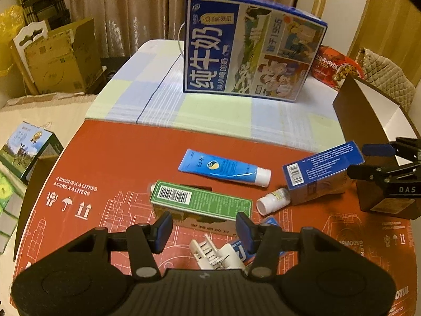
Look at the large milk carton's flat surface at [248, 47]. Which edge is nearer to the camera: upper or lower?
upper

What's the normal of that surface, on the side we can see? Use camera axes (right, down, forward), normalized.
x=0.05, y=0.81, z=-0.58

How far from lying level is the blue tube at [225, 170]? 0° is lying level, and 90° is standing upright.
12 degrees

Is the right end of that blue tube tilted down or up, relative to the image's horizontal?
down

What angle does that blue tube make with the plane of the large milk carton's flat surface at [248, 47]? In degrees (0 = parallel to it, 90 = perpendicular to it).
21 degrees

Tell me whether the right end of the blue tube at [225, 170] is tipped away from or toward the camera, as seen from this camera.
toward

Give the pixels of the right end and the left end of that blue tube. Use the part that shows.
[270, 179] and [179, 160]

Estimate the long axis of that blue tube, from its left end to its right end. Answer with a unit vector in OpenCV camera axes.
x=0.94, y=0.19, z=-0.28

